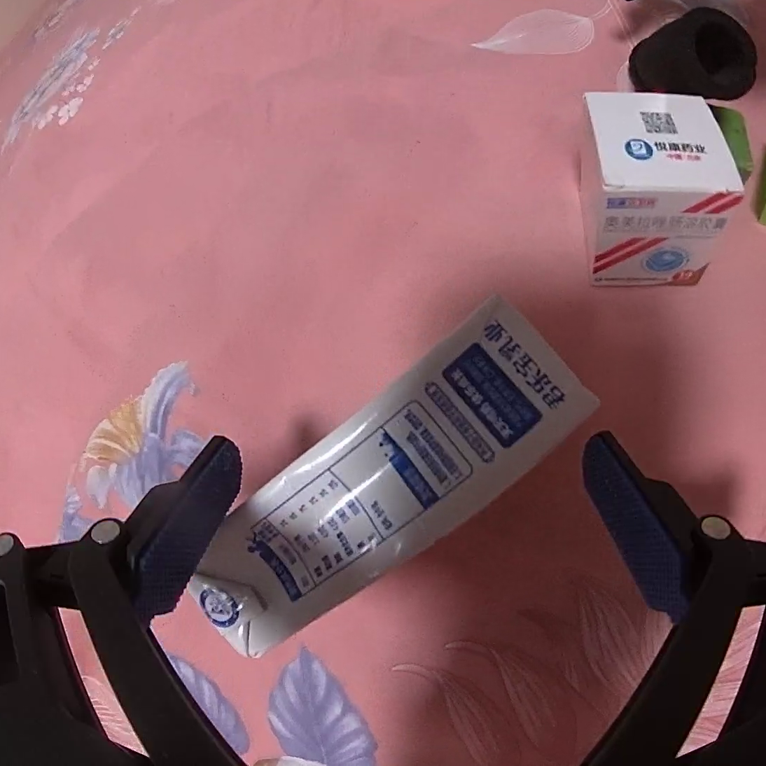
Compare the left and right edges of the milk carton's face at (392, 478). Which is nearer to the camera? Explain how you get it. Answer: Normal (right, down, forward): (-0.23, -0.15, -0.96)
Result: The right edge.
